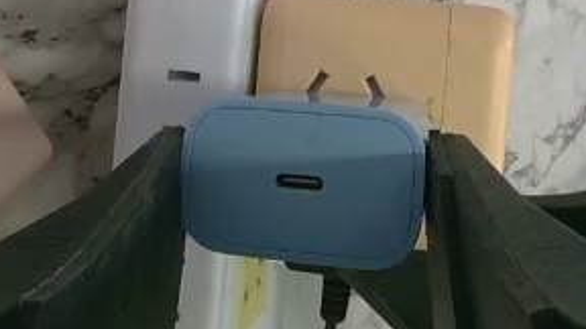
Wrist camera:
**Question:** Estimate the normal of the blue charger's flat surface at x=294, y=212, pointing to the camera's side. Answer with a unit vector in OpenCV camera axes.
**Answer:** x=-0.13, y=0.24, z=-0.96

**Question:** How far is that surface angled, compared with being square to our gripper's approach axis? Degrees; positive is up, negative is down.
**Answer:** 44

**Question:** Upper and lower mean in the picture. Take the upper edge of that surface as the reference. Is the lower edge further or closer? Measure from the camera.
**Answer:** further

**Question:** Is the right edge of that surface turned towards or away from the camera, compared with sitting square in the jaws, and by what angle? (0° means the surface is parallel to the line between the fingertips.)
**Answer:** 4 degrees towards

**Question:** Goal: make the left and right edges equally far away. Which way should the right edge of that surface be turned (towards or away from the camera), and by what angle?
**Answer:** turn it 8 degrees away from the camera

